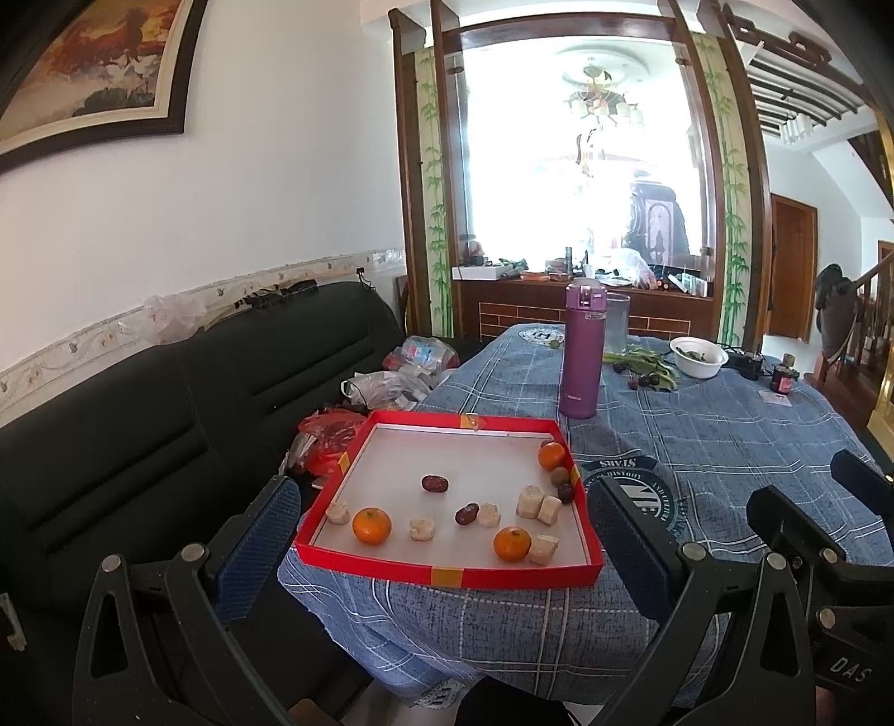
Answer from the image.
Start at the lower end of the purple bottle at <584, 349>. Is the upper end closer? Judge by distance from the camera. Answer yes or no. yes
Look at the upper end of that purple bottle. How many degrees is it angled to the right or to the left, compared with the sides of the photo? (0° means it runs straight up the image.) right by 4°
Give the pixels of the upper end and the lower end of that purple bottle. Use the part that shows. <587, 279> and <577, 419>
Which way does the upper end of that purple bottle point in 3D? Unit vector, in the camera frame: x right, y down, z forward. [-0.07, -0.93, -0.36]
